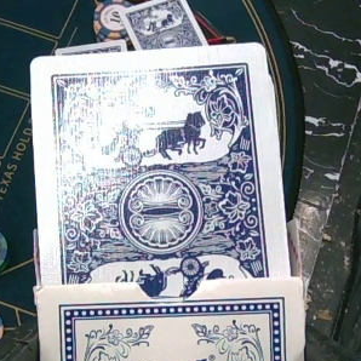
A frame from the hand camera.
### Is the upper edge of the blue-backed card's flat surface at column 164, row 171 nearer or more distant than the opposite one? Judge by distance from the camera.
more distant

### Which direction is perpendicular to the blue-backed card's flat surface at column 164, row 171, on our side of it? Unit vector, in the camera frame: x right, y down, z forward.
(0.01, -0.31, -0.95)

